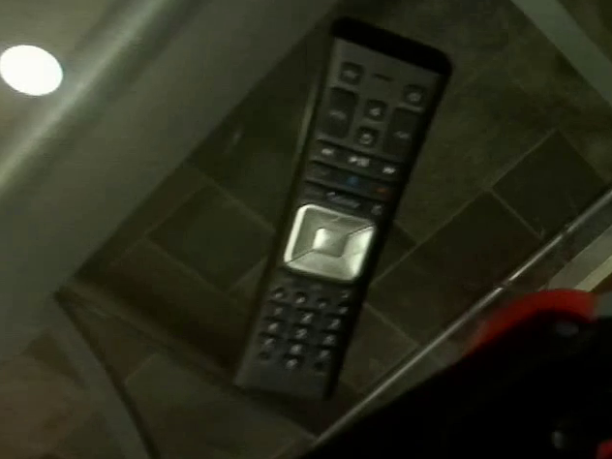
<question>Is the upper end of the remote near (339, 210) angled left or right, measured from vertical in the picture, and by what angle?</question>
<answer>Right by 17°</answer>
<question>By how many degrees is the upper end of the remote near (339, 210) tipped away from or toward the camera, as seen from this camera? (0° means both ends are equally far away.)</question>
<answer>Toward by 29°</answer>
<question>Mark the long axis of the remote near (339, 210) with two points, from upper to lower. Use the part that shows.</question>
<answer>(394, 33) and (282, 396)</answer>
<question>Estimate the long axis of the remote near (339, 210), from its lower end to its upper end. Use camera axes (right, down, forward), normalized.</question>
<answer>[0.23, -0.84, -0.49]</answer>
